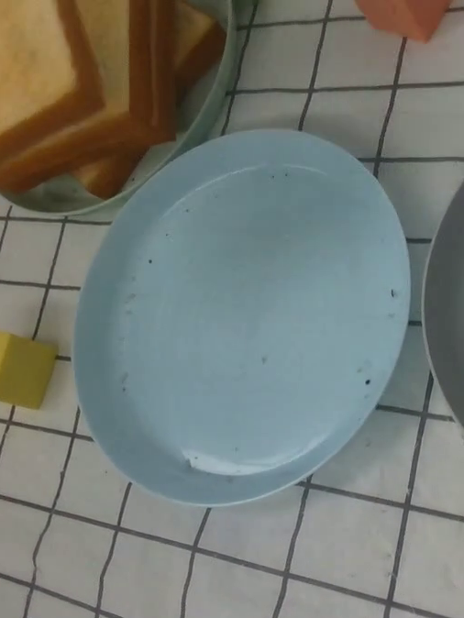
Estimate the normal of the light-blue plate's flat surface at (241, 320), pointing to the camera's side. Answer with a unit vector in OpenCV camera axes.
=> x=-0.53, y=-0.28, z=-0.80
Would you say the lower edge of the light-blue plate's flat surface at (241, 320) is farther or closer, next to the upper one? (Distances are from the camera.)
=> Closer.
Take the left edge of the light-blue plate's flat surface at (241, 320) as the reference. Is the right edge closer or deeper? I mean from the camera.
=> Closer.
